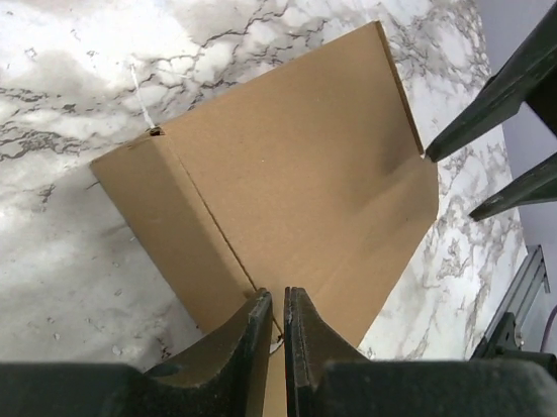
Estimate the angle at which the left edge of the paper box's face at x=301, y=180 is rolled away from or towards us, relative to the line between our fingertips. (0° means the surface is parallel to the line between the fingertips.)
Towards by 48 deg.
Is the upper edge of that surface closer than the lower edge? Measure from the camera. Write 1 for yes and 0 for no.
0
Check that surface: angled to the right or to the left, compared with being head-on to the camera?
Right.
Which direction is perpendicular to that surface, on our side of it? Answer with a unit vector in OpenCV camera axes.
[0.71, -0.14, -0.69]
